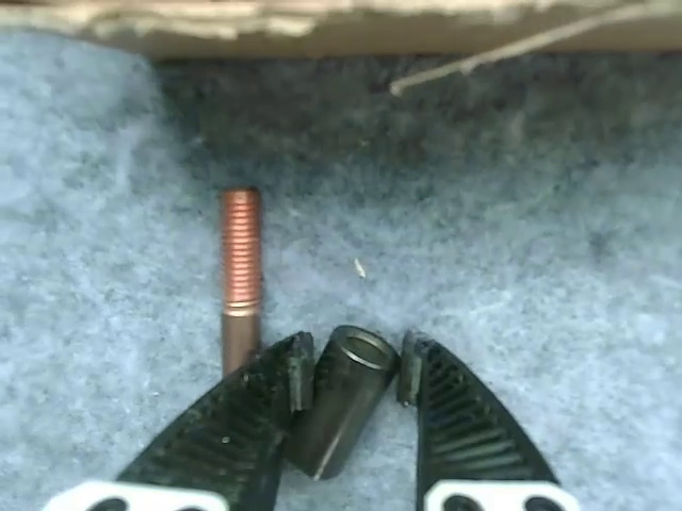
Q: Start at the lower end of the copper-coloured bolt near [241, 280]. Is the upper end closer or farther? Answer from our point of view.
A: closer
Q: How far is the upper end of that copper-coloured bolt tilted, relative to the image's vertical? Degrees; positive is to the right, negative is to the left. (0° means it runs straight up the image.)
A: -1
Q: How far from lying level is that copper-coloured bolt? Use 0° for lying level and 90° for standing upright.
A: 4 degrees
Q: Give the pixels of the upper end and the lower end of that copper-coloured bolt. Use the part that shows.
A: [240, 188] and [241, 374]
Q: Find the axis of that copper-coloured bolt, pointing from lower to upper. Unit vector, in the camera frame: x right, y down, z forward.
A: (0.03, -0.98, -0.19)
